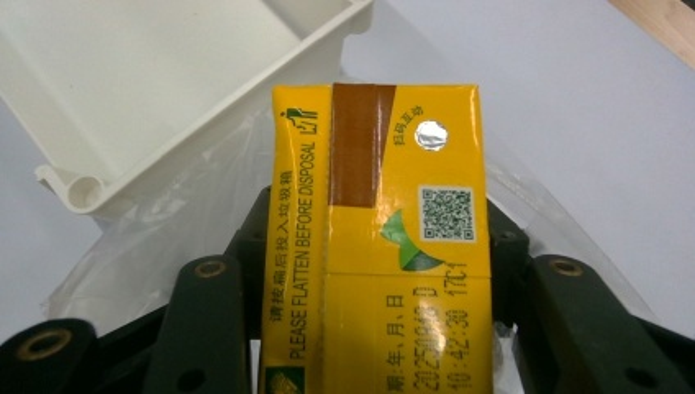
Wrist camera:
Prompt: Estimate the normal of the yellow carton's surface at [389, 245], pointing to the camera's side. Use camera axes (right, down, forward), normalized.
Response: x=-0.02, y=-0.21, z=-0.98

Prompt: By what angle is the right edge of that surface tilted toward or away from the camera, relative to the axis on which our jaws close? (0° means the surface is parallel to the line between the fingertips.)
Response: 2 degrees toward the camera.

